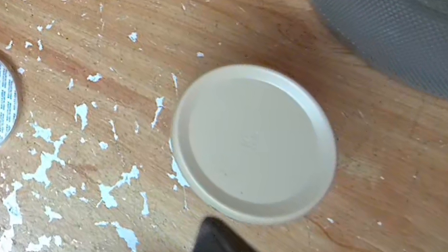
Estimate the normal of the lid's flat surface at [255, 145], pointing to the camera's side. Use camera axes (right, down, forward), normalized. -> (0.05, 0.04, -1.00)
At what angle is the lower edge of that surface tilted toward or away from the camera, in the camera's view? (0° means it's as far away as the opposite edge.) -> Away from the camera by 4°.
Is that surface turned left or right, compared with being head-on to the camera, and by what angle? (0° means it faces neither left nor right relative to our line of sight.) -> Right by 6°.
